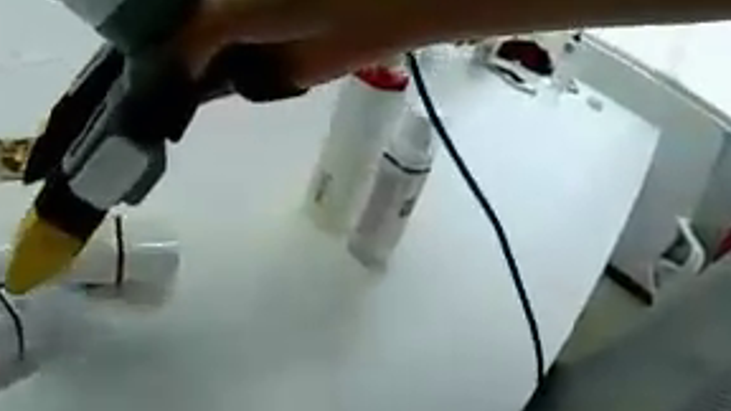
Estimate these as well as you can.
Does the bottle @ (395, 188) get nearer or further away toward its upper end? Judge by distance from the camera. nearer
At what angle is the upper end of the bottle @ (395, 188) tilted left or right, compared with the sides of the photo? right by 22°
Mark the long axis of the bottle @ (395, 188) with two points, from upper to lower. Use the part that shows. (425, 112) and (364, 263)
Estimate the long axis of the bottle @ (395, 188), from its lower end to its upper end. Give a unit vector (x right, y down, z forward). (0.32, -0.82, -0.47)
